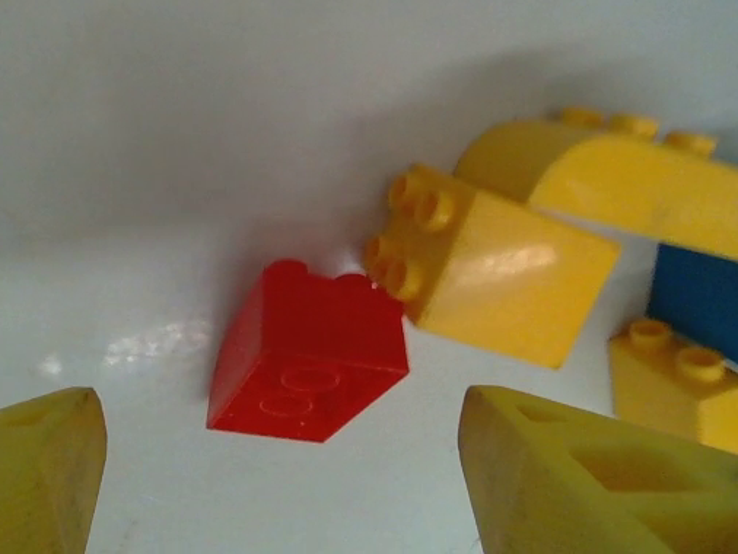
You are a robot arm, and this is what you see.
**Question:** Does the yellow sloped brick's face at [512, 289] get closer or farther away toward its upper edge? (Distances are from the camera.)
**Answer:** closer

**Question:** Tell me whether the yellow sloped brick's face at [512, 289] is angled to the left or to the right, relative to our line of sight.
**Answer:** right

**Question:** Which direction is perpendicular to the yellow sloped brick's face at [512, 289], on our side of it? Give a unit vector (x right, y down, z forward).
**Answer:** (0.33, 0.37, -0.87)

